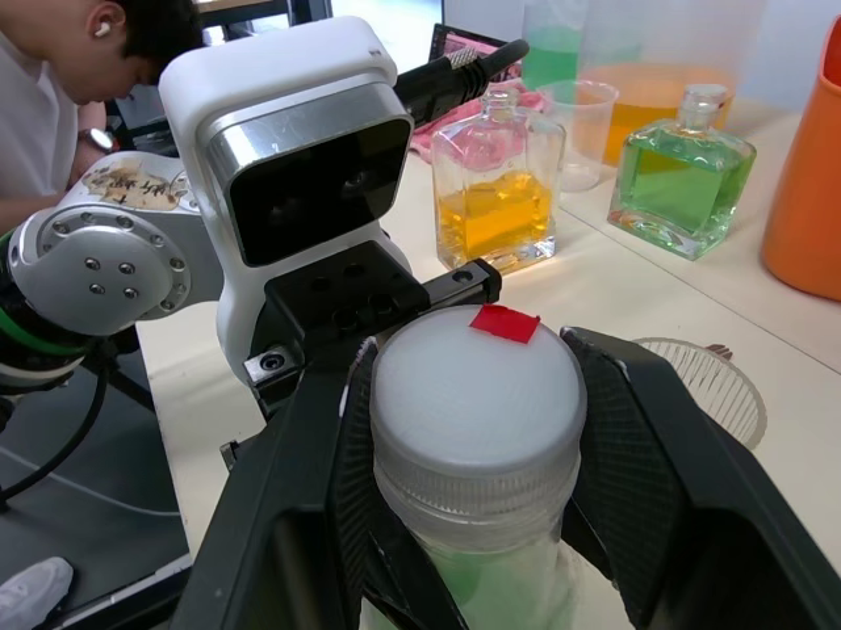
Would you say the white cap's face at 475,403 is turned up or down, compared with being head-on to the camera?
Up
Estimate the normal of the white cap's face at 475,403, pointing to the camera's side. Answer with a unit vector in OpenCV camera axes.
(-0.10, -0.72, -0.68)
